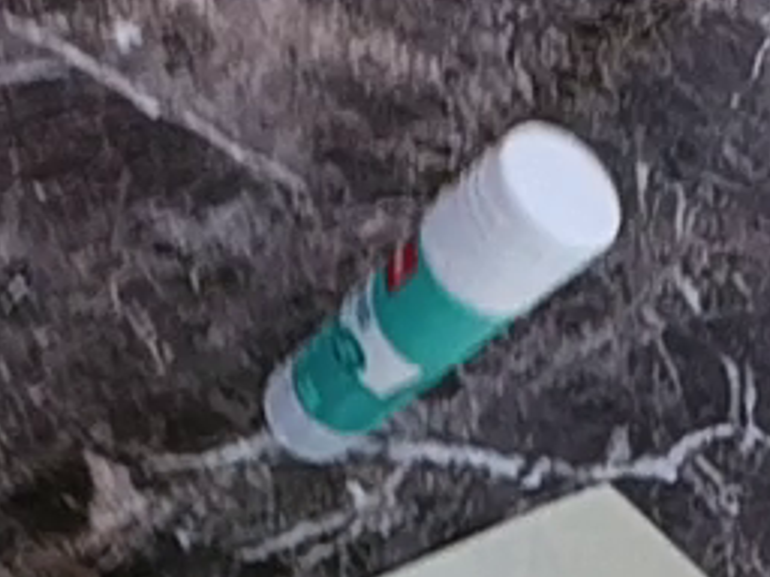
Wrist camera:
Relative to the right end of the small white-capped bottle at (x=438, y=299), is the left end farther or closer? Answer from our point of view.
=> Farther
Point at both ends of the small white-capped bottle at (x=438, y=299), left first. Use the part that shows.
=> (x=282, y=444) and (x=600, y=160)
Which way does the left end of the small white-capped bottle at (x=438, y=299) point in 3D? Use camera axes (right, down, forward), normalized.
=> [-0.51, 0.51, 0.70]
